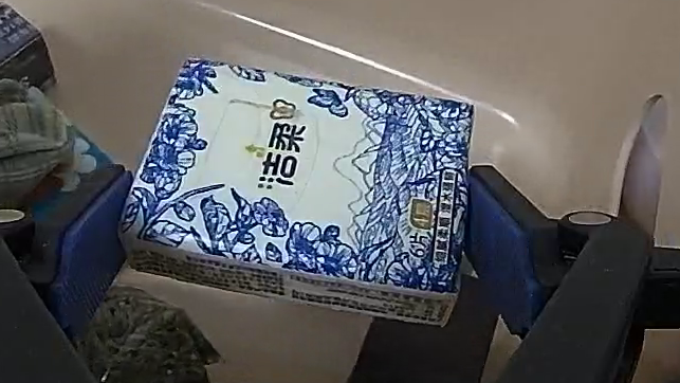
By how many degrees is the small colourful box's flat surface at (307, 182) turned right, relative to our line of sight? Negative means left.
3
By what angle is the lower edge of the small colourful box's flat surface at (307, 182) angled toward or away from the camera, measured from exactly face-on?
Toward the camera by 27 degrees
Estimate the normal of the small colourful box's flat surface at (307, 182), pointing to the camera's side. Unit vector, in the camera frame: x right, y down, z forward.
[0.09, -0.44, -0.89]
